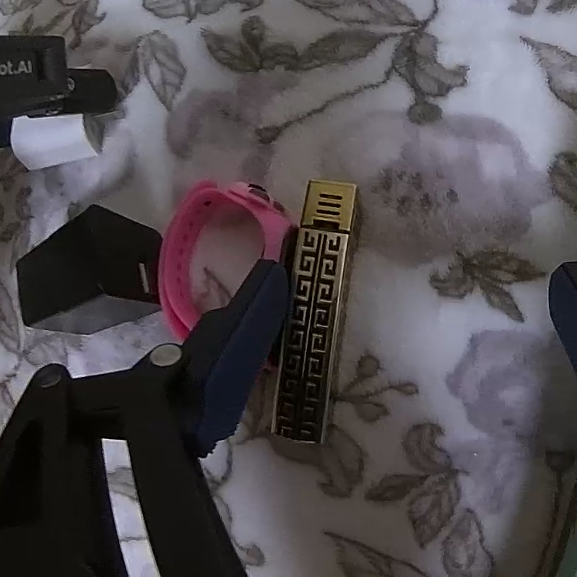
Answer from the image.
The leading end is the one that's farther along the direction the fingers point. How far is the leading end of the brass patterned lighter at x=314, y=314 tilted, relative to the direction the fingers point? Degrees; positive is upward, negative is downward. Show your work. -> Ends: upper x=336, y=180; lower x=296, y=446
Axis, lower to upper (right, down, forward): (0.18, -0.98, 0.06)
Fingers: (0.26, -0.54, 0.80)
Result: 51
